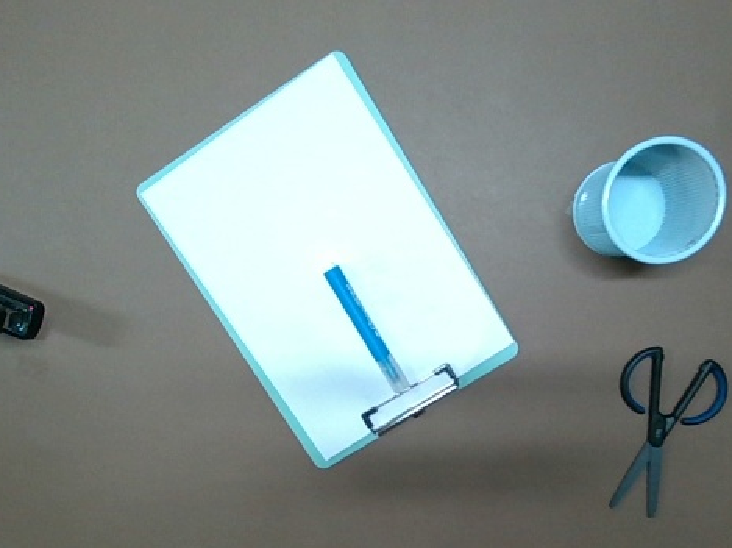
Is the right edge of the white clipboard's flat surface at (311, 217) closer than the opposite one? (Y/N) Y
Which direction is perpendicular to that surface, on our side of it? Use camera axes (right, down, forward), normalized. [-0.11, 0.00, -0.99]
